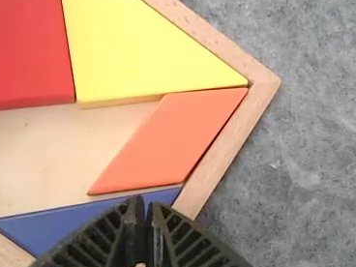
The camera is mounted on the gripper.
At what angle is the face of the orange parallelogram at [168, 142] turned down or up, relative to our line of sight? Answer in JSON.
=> {"direction": "up", "degrees": 13}
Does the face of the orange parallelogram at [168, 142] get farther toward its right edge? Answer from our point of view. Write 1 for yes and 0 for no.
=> 1
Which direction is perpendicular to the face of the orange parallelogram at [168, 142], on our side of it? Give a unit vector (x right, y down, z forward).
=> x=0.21, y=-0.23, z=-0.95
